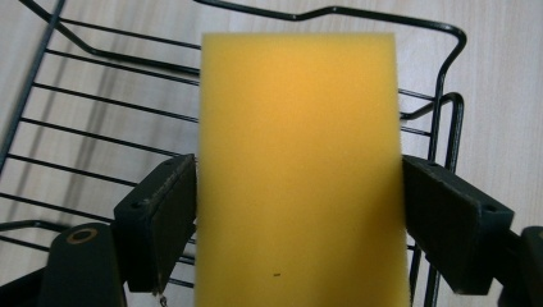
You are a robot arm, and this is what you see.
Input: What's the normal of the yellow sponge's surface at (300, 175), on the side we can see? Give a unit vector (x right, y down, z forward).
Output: x=0.01, y=-0.12, z=-0.99
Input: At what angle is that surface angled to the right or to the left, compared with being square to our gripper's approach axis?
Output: To the right by 1°.
